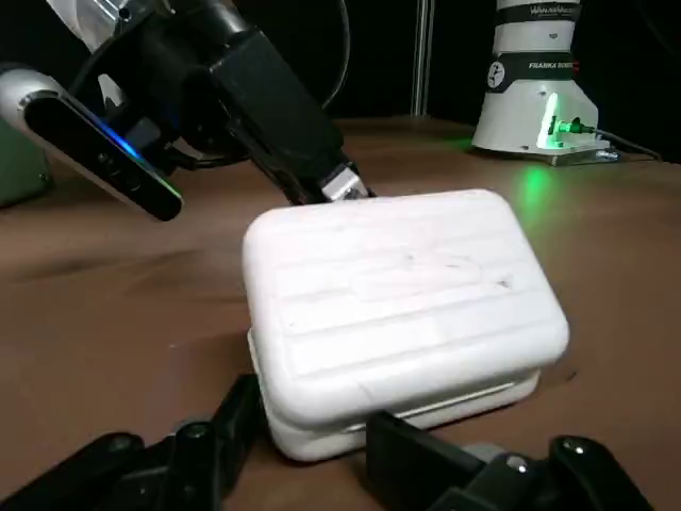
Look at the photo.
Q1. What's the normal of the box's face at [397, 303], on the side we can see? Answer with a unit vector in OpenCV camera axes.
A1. (0.15, -0.48, -0.86)

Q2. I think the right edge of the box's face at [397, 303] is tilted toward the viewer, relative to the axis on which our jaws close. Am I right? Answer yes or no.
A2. no

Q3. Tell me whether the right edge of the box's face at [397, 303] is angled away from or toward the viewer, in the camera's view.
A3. away

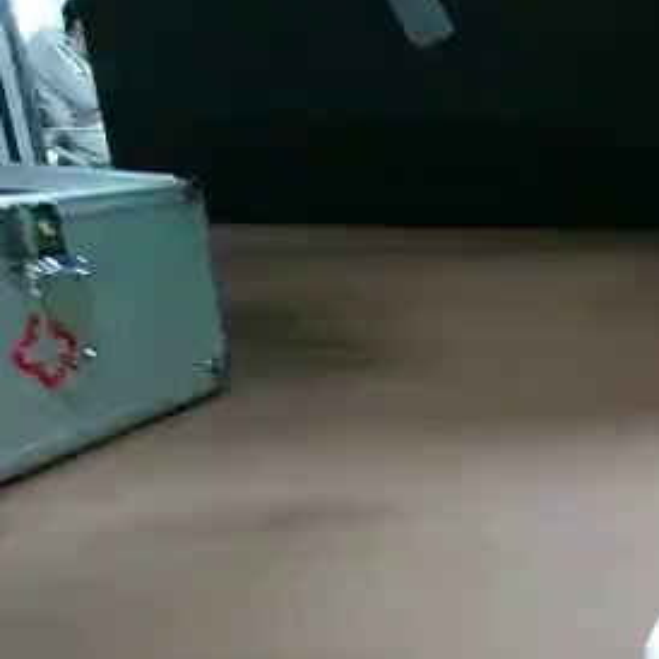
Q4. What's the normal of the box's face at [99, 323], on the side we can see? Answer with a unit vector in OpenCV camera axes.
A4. (0.86, 0.09, -0.49)

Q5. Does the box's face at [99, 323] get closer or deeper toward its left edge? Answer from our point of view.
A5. closer

